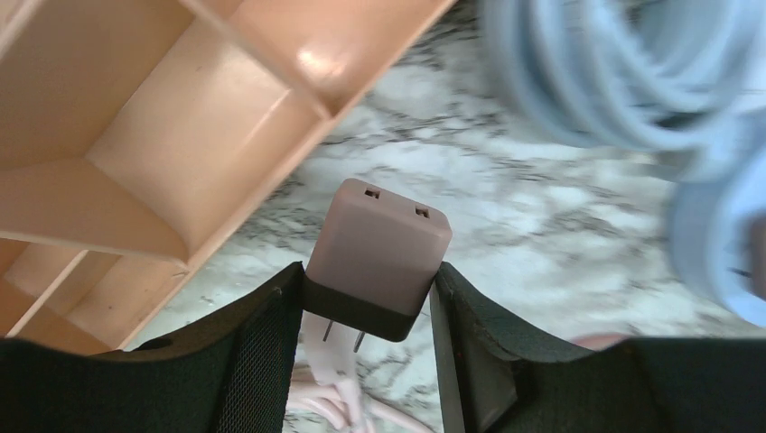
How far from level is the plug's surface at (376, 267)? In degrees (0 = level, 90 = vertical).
5°.
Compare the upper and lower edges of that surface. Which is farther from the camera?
The lower edge.
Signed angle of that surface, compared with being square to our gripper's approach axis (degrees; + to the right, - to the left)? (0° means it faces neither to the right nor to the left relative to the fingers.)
-3
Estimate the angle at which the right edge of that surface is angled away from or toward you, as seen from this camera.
3° toward me.
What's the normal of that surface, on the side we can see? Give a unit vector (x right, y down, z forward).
[-0.04, 0.28, -0.96]
